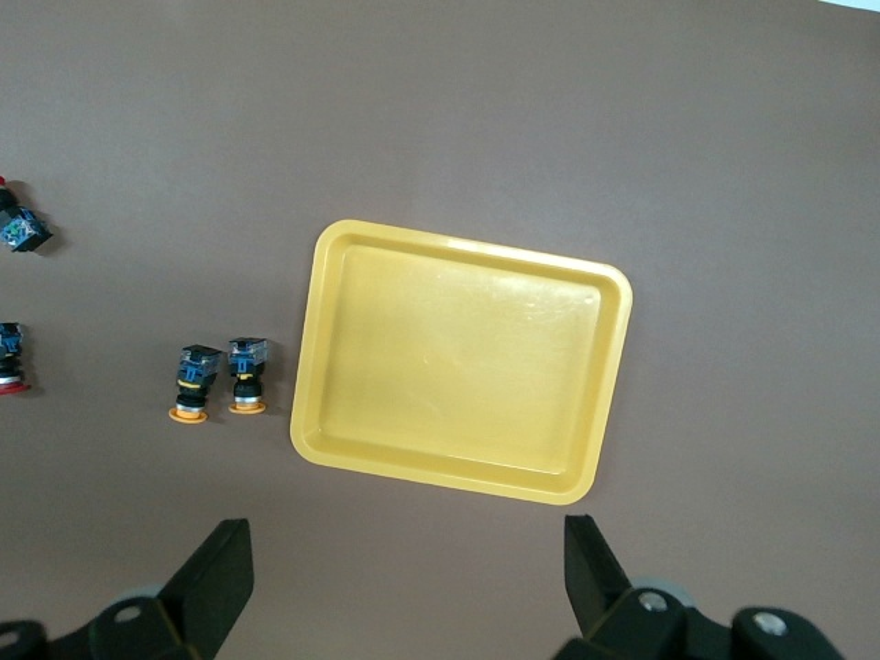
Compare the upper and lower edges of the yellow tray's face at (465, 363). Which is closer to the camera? the upper edge
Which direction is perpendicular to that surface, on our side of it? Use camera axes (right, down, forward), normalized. x=-0.03, y=0.11, z=-0.99
